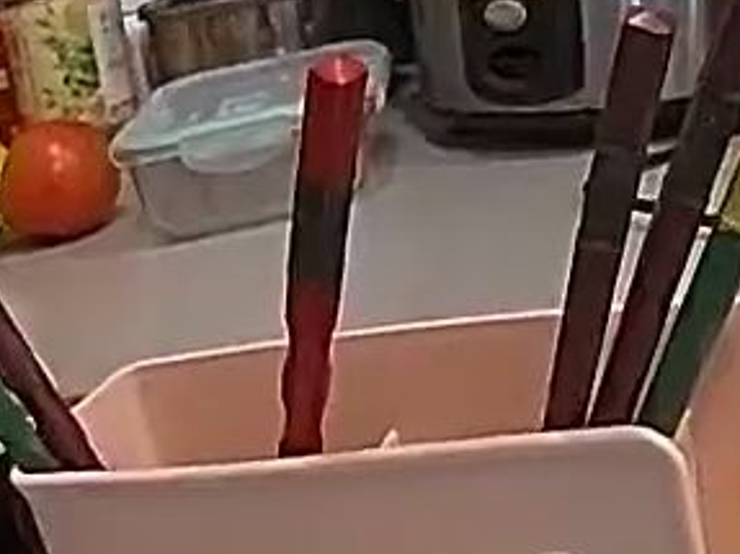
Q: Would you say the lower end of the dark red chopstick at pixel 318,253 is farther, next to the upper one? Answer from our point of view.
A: yes
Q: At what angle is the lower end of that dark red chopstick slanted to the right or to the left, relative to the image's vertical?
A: left by 6°
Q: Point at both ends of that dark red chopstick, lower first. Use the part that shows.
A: 301,455 and 342,53
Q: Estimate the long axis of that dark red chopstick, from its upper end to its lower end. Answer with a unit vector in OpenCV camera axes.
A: x=-0.08, y=0.74, z=0.67
